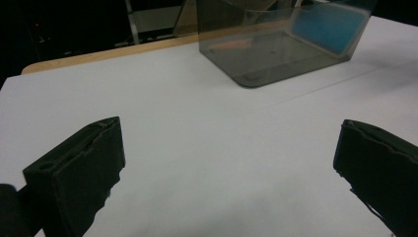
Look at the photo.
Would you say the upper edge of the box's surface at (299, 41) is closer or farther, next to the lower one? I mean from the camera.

closer

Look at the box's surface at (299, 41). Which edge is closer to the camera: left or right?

left

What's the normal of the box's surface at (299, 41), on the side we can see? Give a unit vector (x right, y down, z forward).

[0.43, 0.58, -0.69]

